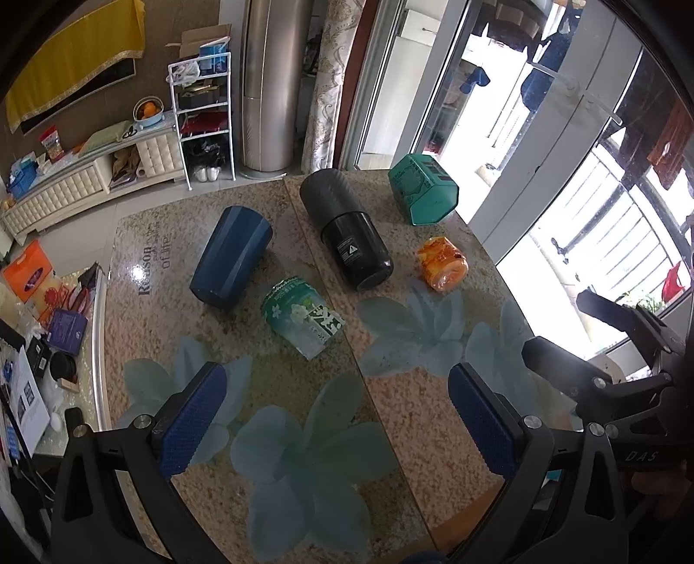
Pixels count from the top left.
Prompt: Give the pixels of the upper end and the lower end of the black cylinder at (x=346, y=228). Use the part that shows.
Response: (x=314, y=172) and (x=377, y=285)

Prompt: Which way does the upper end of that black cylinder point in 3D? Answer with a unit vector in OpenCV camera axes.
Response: (-0.42, -0.85, 0.33)

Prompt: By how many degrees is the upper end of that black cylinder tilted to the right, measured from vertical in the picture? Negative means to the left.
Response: -29

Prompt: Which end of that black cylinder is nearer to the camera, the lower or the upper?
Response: Lower.

